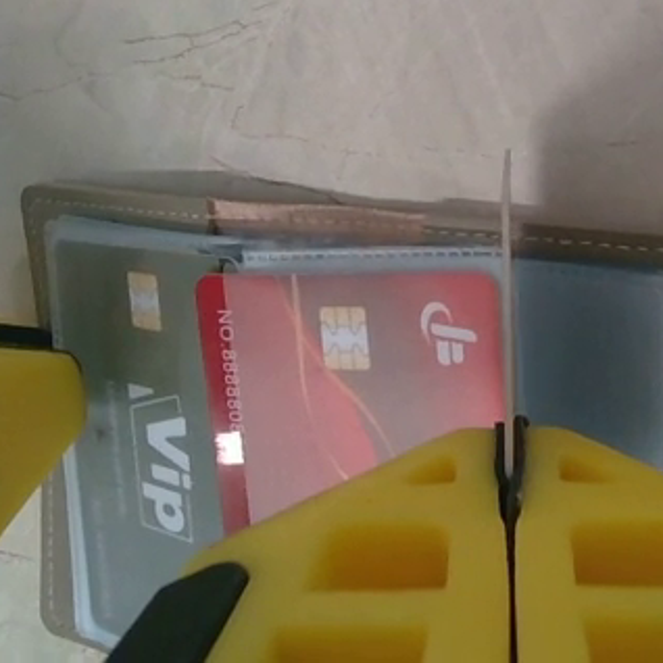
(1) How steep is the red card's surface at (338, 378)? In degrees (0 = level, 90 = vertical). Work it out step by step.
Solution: Normal (right, down, forward): x=-0.54, y=0.28, z=-0.79
Up: x=-0.57, y=0.28, z=-0.77
Result: 2°
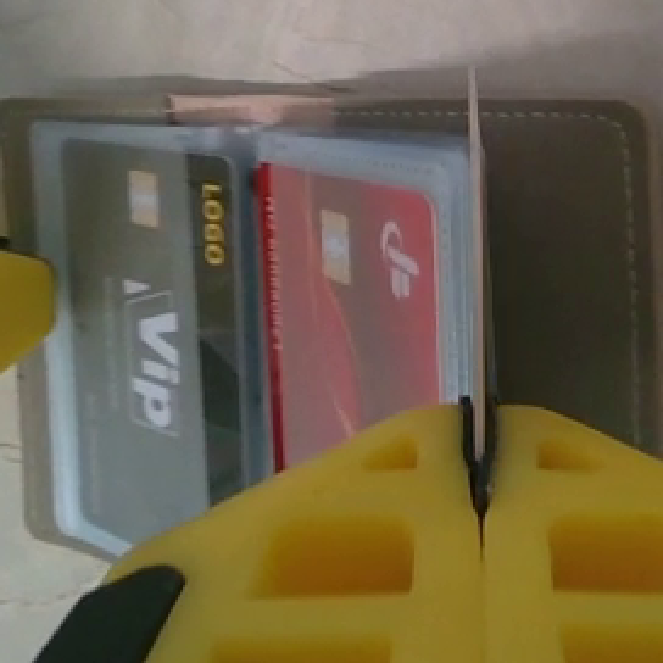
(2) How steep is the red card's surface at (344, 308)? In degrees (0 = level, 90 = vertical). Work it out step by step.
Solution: Normal (right, down, forward): x=-0.71, y=0.23, z=-0.66
Up: x=-0.64, y=0.27, z=-0.72
Result: 6°
